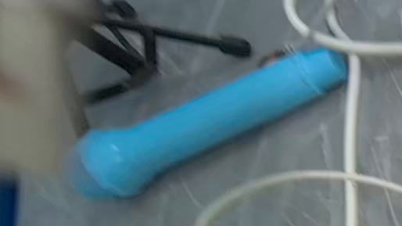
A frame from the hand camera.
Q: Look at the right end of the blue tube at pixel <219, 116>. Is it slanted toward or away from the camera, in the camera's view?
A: Toward.
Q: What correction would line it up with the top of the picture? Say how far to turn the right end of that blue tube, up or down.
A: Turn it 25 deg down.
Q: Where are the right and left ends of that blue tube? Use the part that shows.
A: <344, 58> and <73, 185>
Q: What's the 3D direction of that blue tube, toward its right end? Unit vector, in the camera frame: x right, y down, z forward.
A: (0.73, -0.41, -0.55)
